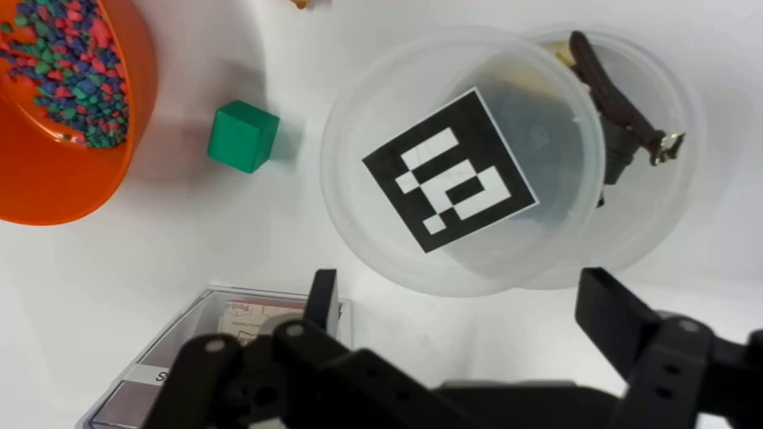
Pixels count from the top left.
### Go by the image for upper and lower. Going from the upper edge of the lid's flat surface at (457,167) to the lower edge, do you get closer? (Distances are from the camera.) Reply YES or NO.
NO

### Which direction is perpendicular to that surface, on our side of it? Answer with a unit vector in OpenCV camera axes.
x=-0.20, y=0.40, z=-0.89

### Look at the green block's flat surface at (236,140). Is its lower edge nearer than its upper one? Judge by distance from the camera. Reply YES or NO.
NO

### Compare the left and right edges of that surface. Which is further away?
the left edge

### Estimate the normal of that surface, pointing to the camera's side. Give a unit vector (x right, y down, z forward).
x=-0.14, y=0.45, z=-0.88

